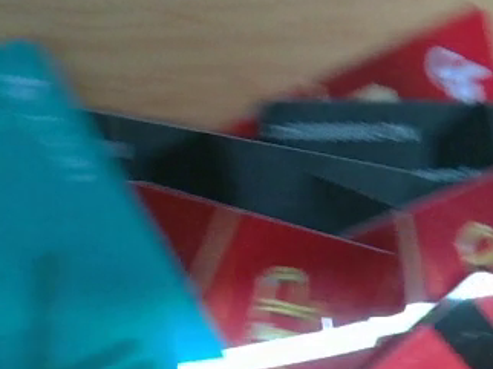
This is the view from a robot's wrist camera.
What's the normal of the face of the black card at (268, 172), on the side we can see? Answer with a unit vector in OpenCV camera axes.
x=0.10, y=0.13, z=-0.99
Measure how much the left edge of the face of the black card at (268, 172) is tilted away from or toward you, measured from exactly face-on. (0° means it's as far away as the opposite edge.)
8° toward
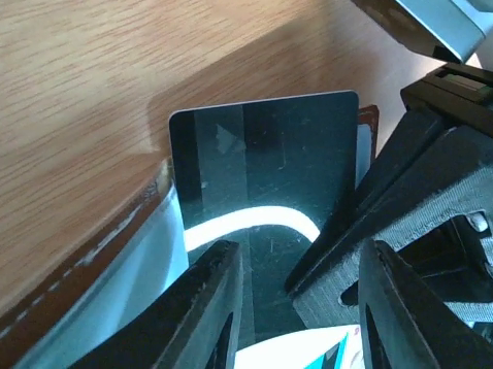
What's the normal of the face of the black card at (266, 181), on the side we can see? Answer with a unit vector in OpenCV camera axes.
x=0.31, y=0.42, z=-0.86
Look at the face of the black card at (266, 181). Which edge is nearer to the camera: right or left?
left
